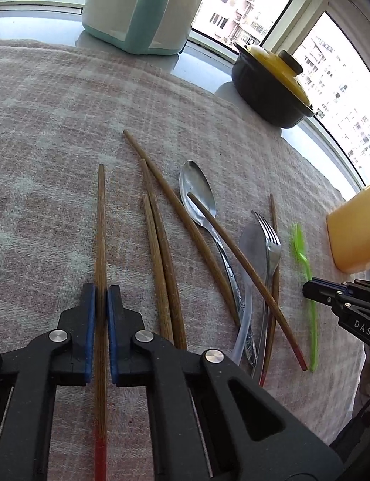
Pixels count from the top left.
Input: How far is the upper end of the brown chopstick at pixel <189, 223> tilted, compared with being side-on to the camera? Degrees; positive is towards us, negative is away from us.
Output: -4
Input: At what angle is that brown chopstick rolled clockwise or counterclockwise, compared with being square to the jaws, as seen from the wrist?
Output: Counterclockwise by 32 deg.
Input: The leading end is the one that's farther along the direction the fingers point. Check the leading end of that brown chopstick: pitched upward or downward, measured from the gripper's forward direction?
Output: Upward.
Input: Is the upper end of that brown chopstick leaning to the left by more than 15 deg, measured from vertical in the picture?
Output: Yes.
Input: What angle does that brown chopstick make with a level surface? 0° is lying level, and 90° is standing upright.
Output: 0 deg.
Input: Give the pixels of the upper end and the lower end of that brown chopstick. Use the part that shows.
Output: <124, 129> and <241, 323>
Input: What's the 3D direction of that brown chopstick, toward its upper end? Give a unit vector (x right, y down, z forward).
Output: (-0.52, -0.86, 0.00)
